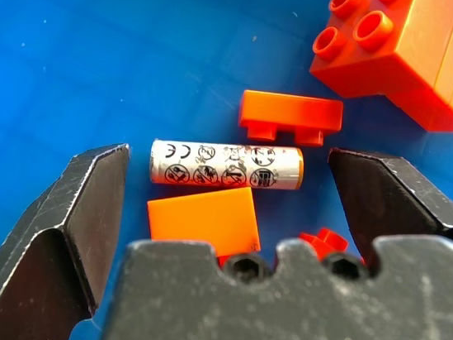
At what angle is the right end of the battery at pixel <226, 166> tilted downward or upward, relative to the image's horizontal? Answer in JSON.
{"direction": "down", "degrees": 3}

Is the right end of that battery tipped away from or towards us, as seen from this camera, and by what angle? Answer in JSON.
{"direction": "away", "degrees": 6}

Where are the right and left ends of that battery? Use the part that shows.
<303, 169> and <150, 162>

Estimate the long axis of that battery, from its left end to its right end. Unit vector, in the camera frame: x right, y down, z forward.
x=0.99, y=0.04, z=0.10

